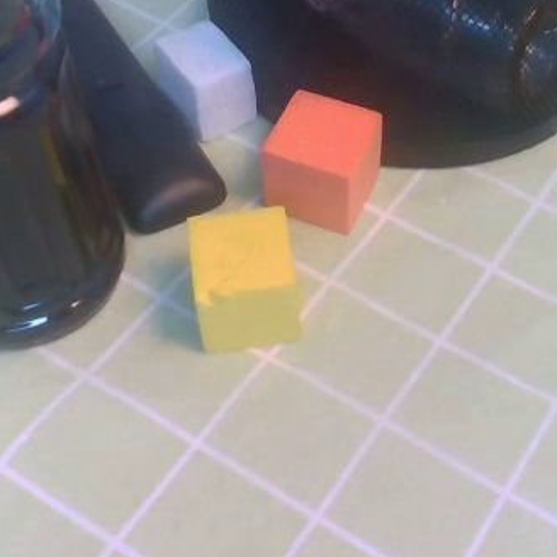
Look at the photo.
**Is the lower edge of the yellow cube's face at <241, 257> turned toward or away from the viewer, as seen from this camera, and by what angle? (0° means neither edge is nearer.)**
34° toward the viewer

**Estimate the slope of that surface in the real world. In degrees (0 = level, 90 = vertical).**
3°

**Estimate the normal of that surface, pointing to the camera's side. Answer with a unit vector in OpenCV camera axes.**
(-0.06, -0.55, -0.84)

